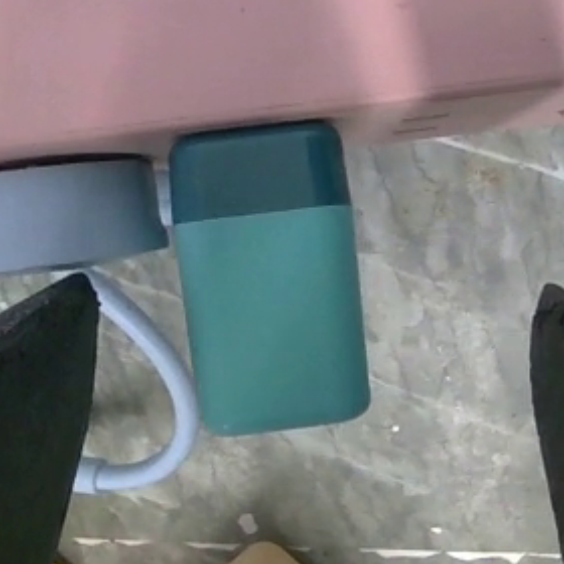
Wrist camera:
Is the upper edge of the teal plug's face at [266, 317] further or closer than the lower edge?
Closer.
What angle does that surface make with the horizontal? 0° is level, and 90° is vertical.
15 degrees.
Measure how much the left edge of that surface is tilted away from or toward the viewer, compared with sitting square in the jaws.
Toward by 2 degrees.
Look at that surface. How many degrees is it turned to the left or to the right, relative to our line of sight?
Left by 4 degrees.
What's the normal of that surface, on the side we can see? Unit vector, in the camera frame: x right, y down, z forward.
(-0.04, 0.14, -0.99)
